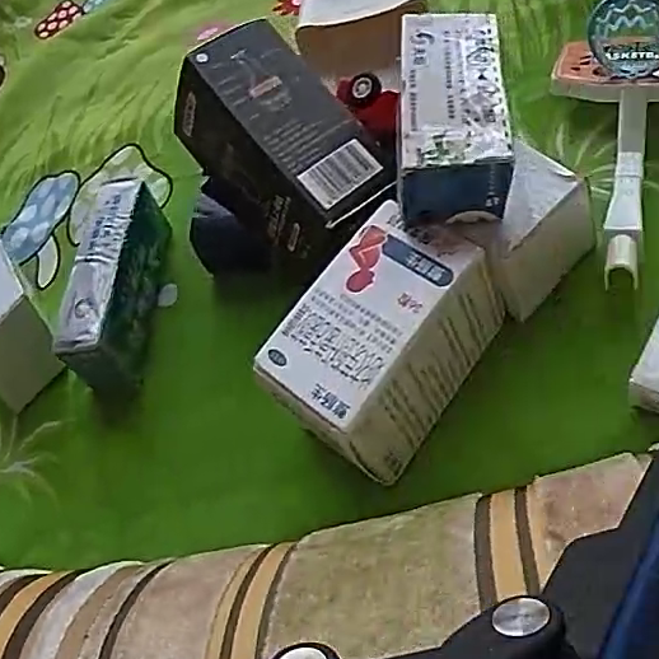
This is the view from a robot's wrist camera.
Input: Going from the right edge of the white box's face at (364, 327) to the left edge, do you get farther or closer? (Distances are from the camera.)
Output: Farther
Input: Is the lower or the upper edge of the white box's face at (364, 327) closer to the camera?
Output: Lower
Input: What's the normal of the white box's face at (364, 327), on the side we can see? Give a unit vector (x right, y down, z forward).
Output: (-0.35, -0.50, -0.79)
